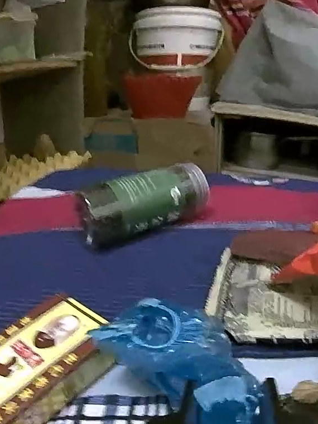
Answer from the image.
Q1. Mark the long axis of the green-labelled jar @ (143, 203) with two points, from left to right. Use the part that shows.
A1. (79, 227) and (208, 182)

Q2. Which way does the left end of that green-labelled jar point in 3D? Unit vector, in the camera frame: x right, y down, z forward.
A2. [-0.82, 0.29, -0.49]

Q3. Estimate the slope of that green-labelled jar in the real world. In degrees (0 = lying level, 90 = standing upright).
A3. 3°

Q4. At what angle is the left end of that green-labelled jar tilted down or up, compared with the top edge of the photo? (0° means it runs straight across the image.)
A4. 19° down

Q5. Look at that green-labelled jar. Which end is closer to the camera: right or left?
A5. The left end

